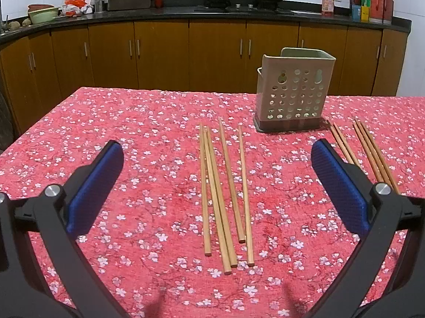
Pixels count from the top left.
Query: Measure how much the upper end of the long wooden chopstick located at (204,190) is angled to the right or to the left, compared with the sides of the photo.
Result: 3 degrees to the left
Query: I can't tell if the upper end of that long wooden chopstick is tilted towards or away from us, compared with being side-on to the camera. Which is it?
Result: away from us
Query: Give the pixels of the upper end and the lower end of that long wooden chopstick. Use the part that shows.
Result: (201,122) and (208,256)
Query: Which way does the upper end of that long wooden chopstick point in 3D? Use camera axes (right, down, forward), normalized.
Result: [-0.06, -0.65, 0.76]
